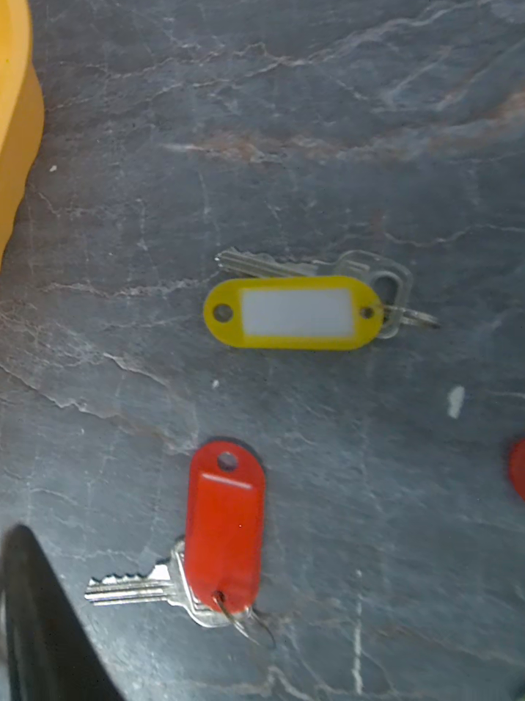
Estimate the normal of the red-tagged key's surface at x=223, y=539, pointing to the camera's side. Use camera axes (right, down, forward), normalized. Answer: [0.14, -0.02, -0.99]
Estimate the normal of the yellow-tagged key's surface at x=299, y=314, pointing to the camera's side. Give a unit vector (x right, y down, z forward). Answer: [0.08, 0.01, -1.00]
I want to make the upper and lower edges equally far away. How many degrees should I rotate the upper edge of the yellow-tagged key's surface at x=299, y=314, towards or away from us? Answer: Turn it towards us by 3 degrees.
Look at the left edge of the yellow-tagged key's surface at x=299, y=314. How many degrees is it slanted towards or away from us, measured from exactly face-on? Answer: Towards by 8 degrees.
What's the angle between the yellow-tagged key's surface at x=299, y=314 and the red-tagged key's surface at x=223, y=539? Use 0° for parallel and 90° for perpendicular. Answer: 4 degrees.
